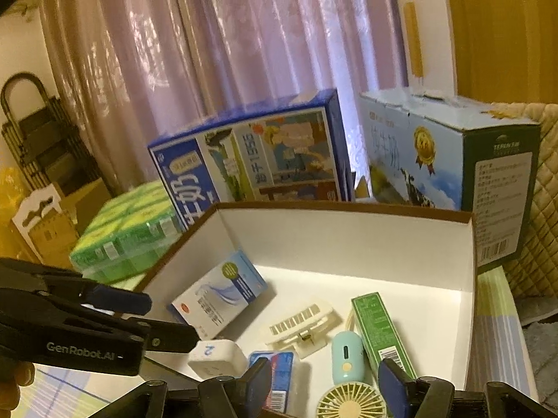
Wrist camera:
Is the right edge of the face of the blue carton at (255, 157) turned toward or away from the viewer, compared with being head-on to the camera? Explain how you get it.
Normal (right, down, forward): (-0.27, 0.53, -0.80)
Result: Toward.
